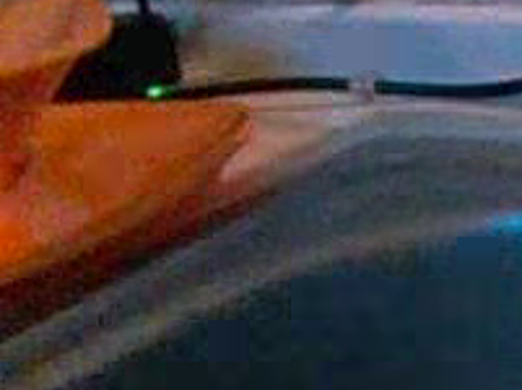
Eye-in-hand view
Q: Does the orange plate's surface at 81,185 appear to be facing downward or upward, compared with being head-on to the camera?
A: up
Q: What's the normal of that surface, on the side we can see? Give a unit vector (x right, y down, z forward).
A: [0.01, -0.62, -0.78]
